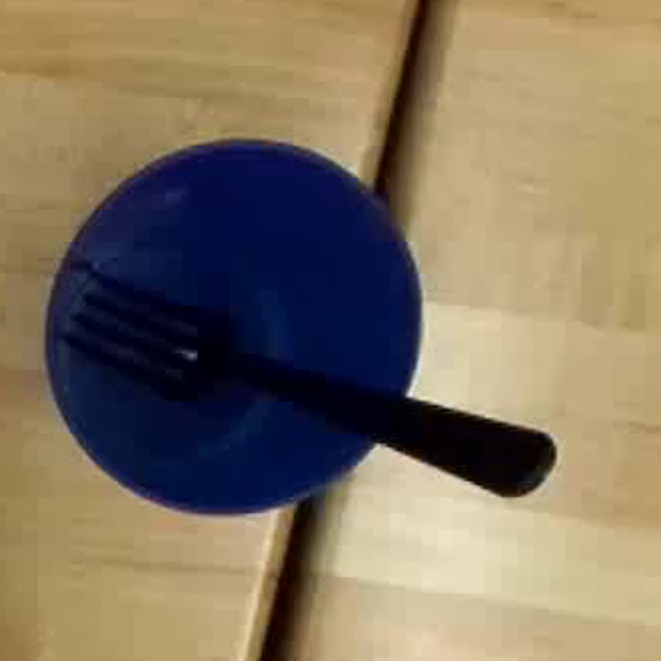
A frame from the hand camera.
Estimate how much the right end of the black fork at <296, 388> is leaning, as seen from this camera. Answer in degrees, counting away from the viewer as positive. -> -54
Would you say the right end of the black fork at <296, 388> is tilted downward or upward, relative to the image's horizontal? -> downward
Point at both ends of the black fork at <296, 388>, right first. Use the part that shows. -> <549, 472> and <62, 311>
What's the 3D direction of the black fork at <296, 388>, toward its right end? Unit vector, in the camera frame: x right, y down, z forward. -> (0.59, 0.19, -0.78)
